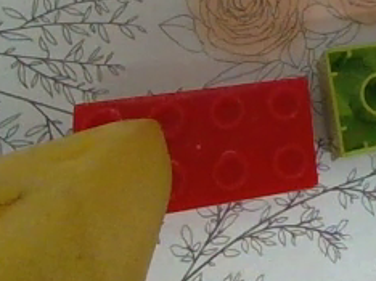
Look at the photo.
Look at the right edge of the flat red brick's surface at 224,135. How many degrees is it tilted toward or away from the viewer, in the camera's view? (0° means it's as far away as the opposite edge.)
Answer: 0 deg
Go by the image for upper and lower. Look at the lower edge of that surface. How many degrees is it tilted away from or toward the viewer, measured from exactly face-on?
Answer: 5 deg toward
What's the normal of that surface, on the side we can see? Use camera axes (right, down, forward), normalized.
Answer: (-0.05, -0.08, -1.00)
